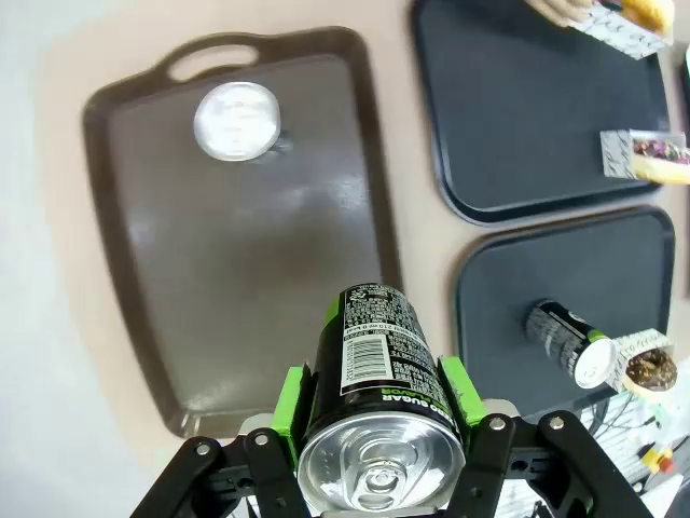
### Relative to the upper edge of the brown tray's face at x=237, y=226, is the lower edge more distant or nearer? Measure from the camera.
more distant

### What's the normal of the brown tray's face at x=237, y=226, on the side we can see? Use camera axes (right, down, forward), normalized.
(0.05, 0.23, -0.97)

